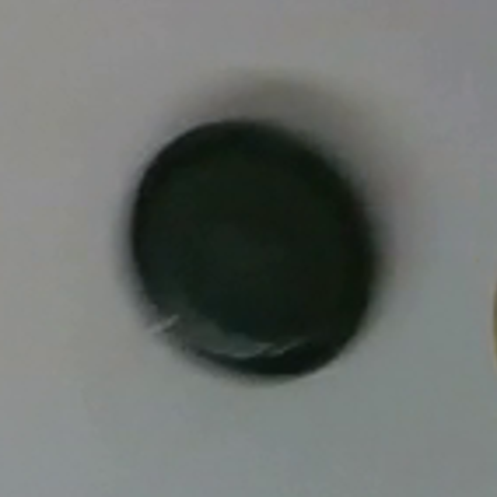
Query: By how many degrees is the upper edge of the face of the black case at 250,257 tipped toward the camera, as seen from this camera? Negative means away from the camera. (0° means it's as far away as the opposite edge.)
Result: -1
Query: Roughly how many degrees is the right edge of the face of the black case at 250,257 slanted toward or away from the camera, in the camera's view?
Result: 5 deg toward
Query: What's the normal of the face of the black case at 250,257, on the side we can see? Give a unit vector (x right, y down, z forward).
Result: x=-0.09, y=-0.02, z=-1.00
